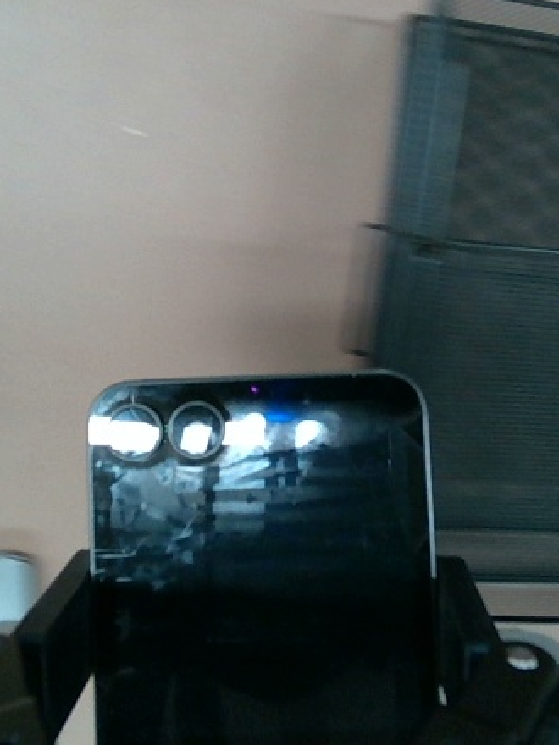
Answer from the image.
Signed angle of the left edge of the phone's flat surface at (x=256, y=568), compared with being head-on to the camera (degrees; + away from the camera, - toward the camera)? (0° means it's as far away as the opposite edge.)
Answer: 5
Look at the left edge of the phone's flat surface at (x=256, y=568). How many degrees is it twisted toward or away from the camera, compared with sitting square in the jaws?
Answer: 0 degrees.
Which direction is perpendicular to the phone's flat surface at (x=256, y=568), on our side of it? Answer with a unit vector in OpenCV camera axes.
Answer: [-0.06, 0.01, -1.00]
